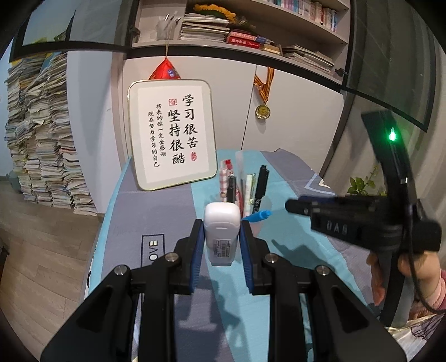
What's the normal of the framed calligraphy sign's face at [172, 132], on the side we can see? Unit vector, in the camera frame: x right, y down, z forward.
(0.49, 0.16, -0.86)
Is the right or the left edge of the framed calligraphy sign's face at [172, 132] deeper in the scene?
right
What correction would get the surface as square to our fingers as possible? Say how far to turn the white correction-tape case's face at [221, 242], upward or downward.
turn it 15° up
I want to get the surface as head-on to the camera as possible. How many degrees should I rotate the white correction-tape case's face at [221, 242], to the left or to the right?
turn it 1° right
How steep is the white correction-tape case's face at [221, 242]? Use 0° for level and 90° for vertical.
85°
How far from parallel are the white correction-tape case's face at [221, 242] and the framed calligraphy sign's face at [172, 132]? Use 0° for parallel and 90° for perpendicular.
35°
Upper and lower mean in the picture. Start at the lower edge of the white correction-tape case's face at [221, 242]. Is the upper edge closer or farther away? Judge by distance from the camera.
closer
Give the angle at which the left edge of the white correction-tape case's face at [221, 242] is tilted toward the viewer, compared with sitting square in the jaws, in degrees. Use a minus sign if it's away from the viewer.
-1
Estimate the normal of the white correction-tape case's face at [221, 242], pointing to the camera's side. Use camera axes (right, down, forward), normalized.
(-0.01, 0.51, -0.86)
